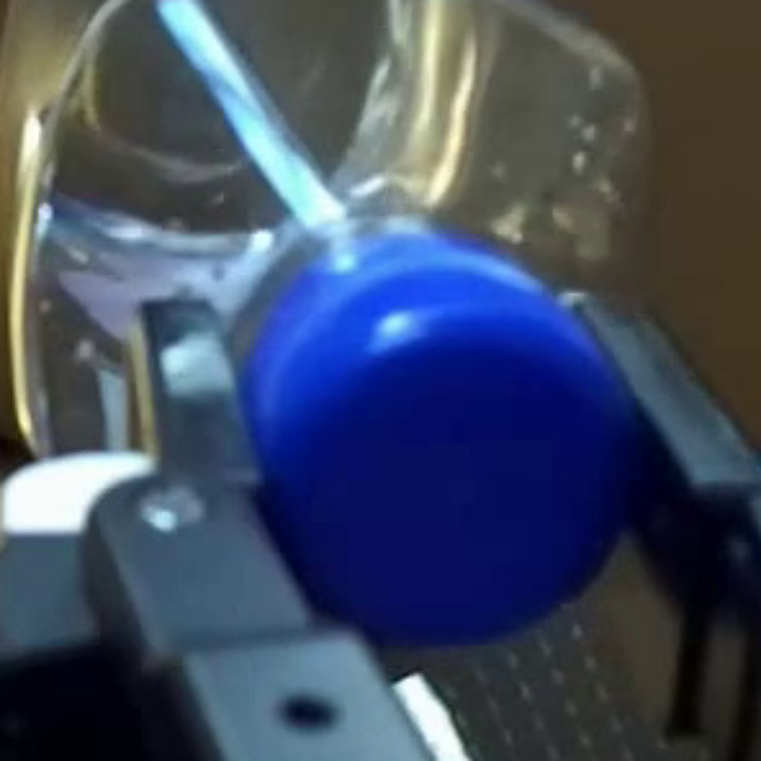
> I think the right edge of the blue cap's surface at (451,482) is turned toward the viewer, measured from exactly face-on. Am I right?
No
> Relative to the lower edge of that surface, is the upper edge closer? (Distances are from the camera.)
Yes
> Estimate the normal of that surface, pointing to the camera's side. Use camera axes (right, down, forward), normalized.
x=0.17, y=0.26, z=-0.95
